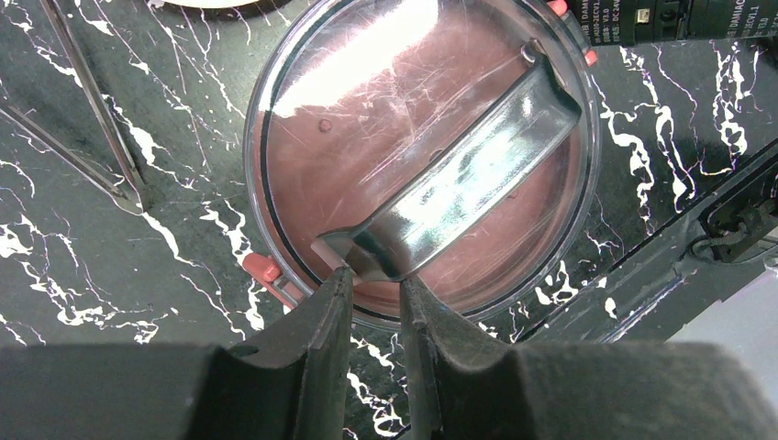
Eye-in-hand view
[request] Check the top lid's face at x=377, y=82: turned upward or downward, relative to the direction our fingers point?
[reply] up
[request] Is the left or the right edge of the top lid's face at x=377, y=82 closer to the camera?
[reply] left
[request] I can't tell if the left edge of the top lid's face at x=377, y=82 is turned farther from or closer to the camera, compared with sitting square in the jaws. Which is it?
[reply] closer
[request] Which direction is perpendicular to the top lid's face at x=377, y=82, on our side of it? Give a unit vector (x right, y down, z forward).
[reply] x=0.20, y=0.18, z=-0.96
